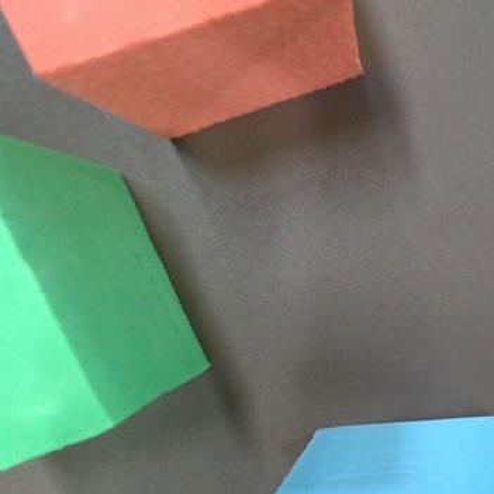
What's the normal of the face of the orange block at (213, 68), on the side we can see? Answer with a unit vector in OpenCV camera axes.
x=0.34, y=0.93, z=-0.10
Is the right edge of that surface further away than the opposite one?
yes
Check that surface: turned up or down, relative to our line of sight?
down
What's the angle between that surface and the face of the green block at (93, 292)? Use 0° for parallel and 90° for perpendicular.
89 degrees
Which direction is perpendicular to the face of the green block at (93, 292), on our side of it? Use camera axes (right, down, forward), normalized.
x=0.90, y=-0.38, z=-0.23
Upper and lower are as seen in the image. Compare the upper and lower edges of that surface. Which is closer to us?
the lower edge
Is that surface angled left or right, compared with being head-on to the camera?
right
